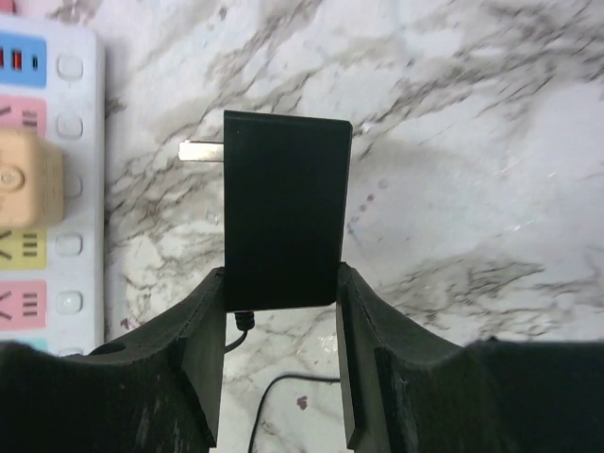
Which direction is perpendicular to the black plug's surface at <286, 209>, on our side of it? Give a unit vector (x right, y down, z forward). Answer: (0.06, 0.30, -0.95)
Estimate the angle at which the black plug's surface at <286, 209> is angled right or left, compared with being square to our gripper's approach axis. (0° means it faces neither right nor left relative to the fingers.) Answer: 5 degrees right
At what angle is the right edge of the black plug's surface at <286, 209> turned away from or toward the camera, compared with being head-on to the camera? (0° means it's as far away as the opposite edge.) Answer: 1 degree away from the camera
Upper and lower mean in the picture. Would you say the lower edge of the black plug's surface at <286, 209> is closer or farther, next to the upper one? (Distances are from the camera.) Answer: farther
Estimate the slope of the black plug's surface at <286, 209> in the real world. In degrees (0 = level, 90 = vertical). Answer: 26 degrees
